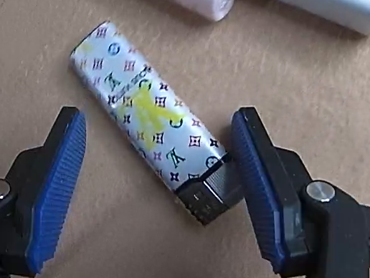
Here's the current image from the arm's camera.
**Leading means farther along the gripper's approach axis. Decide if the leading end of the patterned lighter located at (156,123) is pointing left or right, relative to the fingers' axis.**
left

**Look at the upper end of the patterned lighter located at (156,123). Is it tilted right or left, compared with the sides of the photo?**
left

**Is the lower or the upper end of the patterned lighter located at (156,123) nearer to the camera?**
lower

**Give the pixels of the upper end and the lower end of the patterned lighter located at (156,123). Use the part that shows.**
(88,33) and (228,209)

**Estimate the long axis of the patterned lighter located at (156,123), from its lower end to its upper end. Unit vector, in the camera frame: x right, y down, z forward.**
(-0.62, -0.77, 0.17)

